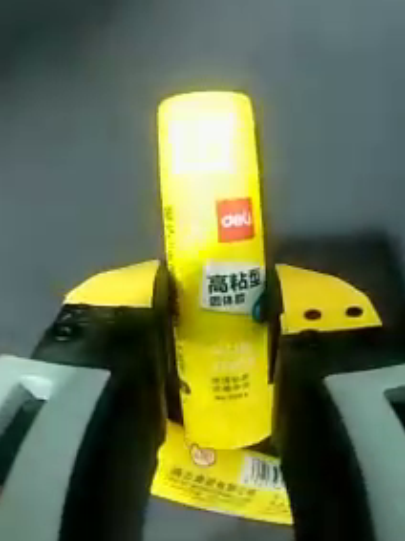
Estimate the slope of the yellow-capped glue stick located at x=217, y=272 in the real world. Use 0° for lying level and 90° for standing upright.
3°.
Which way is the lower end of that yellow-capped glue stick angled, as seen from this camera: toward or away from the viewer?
Away.
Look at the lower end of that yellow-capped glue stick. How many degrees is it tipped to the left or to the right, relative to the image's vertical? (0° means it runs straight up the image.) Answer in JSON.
{"direction": "right", "degrees": 4}
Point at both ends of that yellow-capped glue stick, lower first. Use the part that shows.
x=233, y=448 and x=205, y=92
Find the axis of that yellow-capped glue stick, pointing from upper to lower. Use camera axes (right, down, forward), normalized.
[0.07, 0.99, 0.13]
